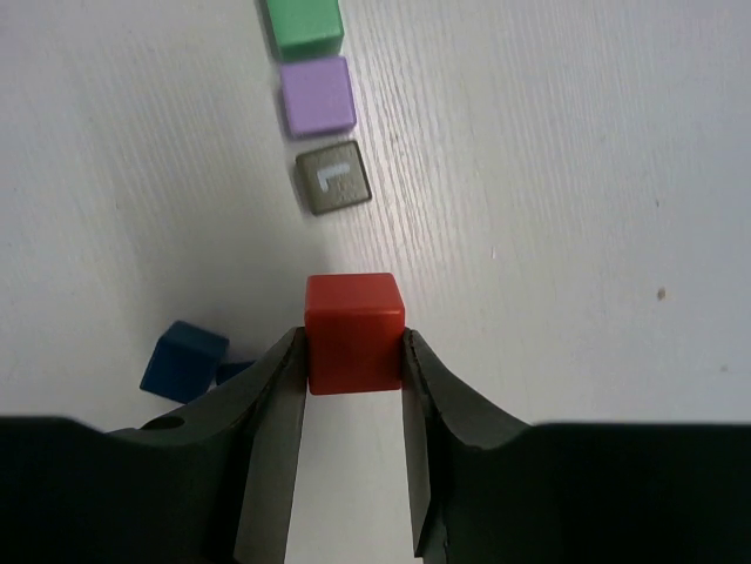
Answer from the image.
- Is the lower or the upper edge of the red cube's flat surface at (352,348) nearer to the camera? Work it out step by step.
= Normal (right, down, forward): (0.10, 0.33, -0.94)
Result: the upper edge
